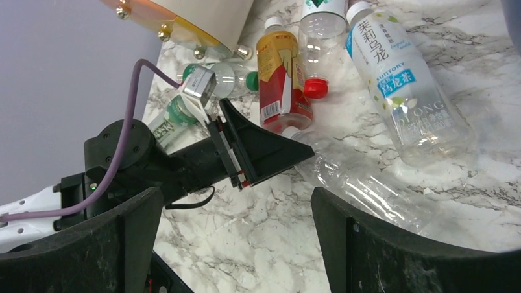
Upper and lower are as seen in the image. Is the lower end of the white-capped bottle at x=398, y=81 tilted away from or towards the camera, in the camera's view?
Towards.
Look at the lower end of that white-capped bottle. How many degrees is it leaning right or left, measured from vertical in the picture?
Right by 28°.
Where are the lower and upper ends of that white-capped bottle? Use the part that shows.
x=441, y=160 and x=355, y=3
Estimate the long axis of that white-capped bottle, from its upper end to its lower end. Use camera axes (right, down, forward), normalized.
[0.23, 0.88, -0.43]
